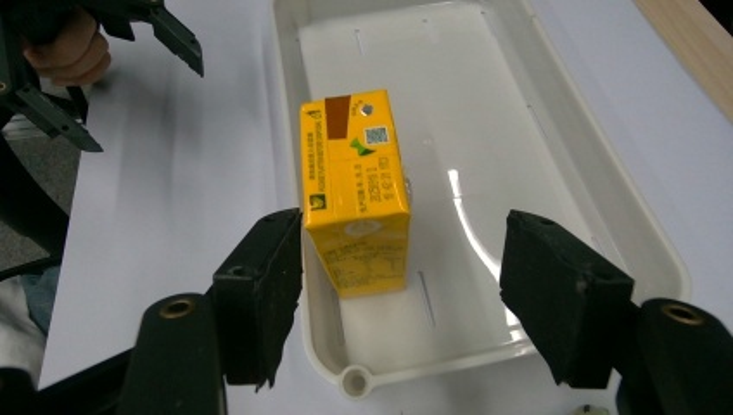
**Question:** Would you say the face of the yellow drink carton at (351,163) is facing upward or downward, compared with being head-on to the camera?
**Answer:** up

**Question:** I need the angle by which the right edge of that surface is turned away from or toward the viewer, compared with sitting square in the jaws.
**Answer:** toward by 4 deg

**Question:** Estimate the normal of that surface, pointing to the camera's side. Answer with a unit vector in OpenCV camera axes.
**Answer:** [-0.06, -0.46, -0.88]

